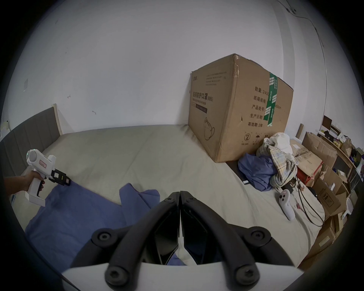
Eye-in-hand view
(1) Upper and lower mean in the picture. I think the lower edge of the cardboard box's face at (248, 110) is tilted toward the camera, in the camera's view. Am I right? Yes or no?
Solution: No.
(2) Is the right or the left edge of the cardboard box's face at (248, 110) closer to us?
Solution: Left.
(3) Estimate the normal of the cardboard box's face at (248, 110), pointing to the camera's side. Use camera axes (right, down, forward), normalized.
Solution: x=0.15, y=0.49, z=-0.86
